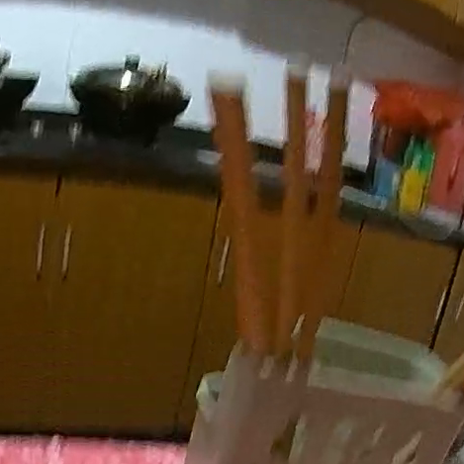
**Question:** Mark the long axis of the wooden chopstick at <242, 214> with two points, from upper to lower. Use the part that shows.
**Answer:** <222, 76> and <254, 354>

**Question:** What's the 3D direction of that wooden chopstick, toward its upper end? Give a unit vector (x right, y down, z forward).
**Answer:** [-0.08, -0.82, -0.57]

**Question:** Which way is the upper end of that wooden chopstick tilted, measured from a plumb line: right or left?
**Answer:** Left.

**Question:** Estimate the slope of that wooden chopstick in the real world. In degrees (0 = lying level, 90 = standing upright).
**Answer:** 59 degrees.

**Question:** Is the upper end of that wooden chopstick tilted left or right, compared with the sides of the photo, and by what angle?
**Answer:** Left by 7 degrees.

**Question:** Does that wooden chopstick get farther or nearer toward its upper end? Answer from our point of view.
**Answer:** Nearer.

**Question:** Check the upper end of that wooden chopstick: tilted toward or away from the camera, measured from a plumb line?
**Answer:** Toward.

